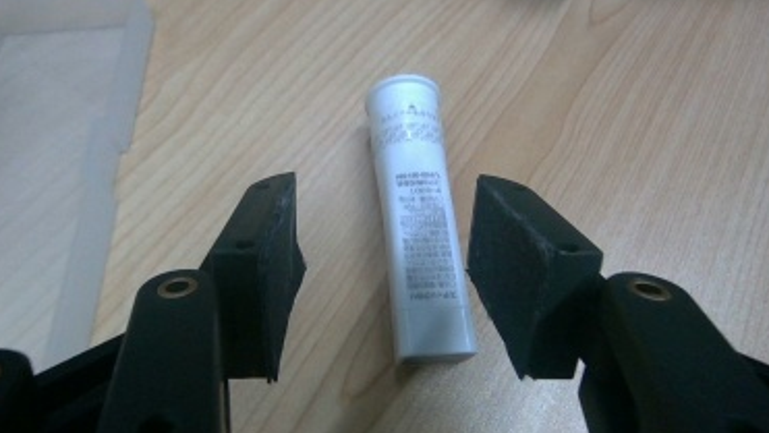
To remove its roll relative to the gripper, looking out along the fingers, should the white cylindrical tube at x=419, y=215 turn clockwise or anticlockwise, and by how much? turn it 4 degrees clockwise
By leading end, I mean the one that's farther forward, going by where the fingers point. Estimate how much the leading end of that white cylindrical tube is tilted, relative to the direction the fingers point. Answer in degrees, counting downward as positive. -46
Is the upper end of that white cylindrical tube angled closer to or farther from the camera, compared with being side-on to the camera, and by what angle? 26 degrees farther
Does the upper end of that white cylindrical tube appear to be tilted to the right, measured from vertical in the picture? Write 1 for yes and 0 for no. 0
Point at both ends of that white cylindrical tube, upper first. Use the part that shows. x=399, y=75 and x=439, y=361
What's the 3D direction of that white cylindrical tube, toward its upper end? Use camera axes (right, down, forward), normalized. [-0.09, -0.91, 0.40]
